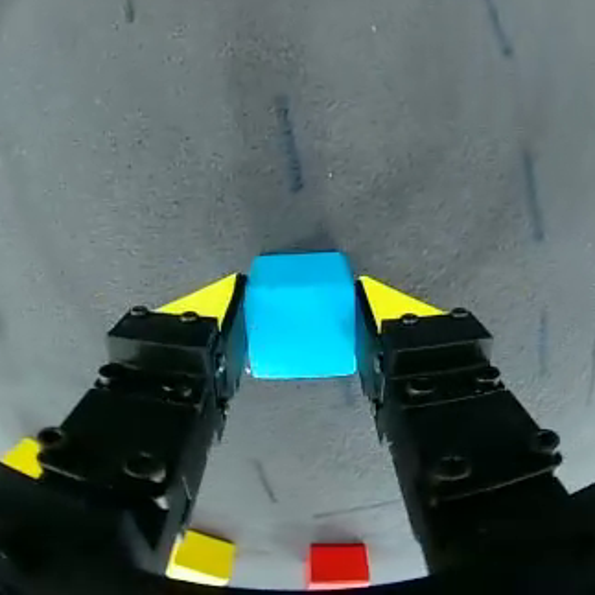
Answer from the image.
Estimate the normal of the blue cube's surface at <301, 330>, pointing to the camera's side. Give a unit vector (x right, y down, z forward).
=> [0.00, 0.36, -0.93]
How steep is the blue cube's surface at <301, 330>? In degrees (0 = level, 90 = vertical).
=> 2 degrees
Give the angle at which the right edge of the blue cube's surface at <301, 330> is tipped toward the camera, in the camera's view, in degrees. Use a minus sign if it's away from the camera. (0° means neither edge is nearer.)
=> -1
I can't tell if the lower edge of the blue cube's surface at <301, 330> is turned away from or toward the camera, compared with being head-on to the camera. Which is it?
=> away
